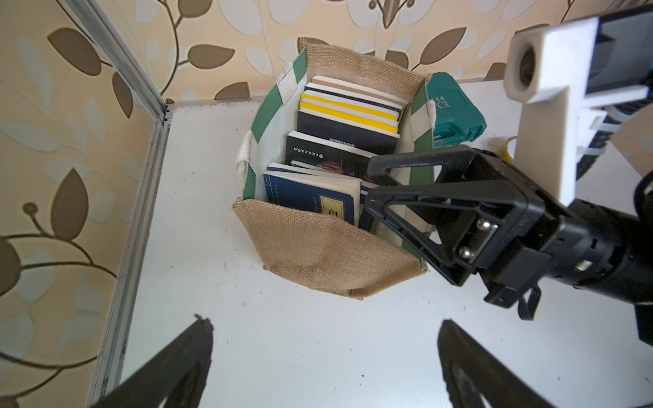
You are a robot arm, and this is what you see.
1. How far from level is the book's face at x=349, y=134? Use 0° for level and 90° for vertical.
58 degrees
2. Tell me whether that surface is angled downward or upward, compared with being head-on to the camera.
Down
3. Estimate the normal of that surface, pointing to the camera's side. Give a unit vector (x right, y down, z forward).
(-0.19, 0.50, -0.85)
